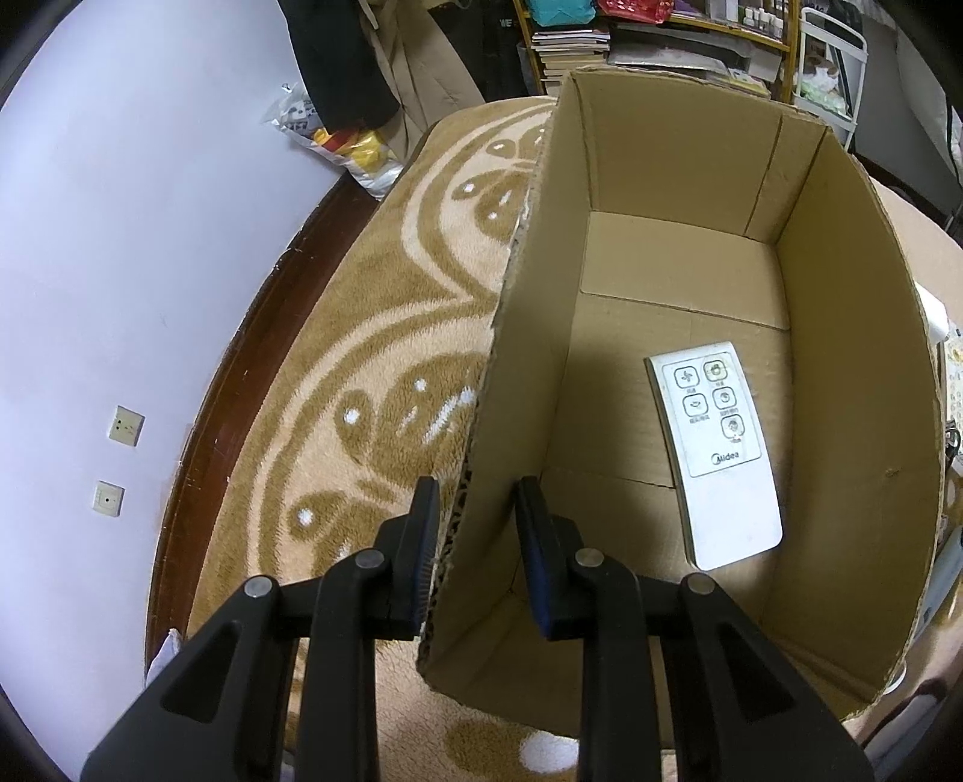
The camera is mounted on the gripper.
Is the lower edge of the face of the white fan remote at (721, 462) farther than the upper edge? no
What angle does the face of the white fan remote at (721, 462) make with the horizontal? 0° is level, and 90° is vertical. 4°
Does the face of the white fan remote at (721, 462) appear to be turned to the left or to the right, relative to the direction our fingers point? to the left
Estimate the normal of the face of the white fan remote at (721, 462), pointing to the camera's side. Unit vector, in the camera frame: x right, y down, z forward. x=-0.21, y=-0.38, z=-0.90
